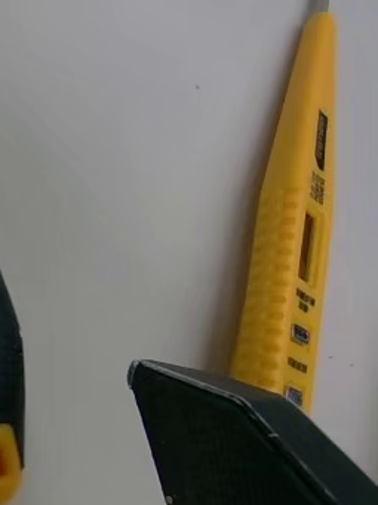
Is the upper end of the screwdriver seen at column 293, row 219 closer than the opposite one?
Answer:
no
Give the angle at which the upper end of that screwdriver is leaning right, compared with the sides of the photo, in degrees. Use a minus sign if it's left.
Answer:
8
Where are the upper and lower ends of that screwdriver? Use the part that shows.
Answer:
column 324, row 1 and column 267, row 405
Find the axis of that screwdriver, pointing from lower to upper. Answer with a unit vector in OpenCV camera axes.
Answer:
[0.12, -0.87, 0.48]
